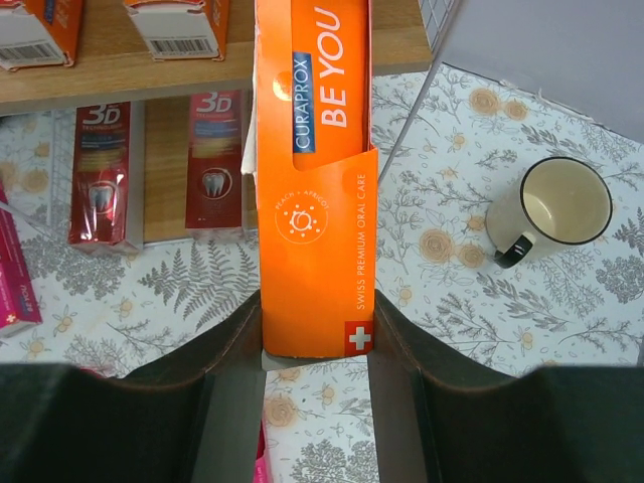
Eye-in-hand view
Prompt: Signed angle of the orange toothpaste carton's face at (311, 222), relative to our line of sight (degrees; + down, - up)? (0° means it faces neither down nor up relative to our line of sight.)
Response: 0

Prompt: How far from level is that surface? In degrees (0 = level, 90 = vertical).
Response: 17°

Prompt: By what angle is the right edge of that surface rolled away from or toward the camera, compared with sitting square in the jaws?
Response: away from the camera by 3°

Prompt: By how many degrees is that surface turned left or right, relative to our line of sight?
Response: right by 1°

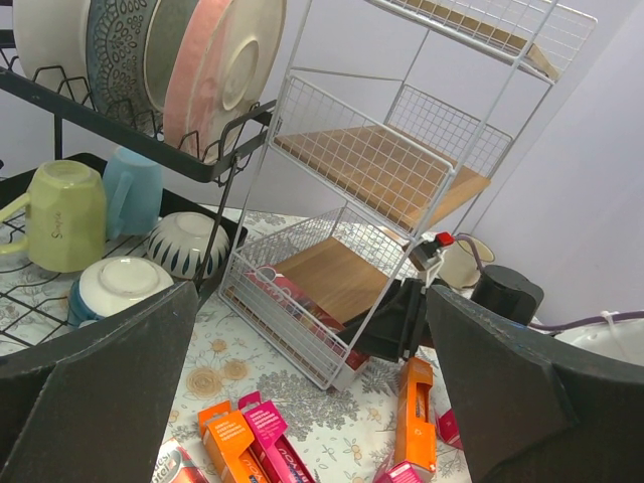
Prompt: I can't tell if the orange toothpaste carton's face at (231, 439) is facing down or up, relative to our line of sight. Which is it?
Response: up

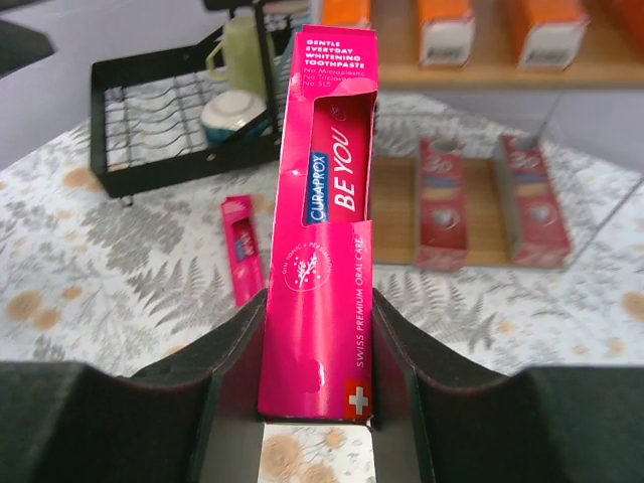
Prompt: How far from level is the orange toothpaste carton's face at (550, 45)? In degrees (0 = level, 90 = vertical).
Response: 88°

